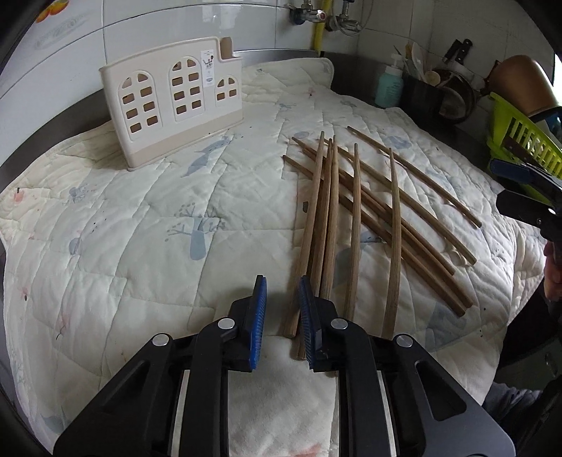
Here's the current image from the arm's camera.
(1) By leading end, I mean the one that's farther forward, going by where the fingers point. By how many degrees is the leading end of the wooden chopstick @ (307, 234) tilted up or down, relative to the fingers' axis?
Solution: 37° up
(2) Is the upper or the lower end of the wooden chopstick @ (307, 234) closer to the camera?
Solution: the lower end
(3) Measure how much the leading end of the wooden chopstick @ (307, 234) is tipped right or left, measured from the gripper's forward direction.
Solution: 15° right
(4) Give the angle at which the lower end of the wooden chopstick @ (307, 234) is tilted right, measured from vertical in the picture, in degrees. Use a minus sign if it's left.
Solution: -10
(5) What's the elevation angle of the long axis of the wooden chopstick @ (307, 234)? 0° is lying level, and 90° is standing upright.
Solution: 3°
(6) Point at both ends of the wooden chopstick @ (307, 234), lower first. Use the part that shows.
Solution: (287, 337) and (323, 131)
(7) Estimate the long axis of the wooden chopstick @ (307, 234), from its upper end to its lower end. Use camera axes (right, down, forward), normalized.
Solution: (-0.21, 0.77, -0.60)
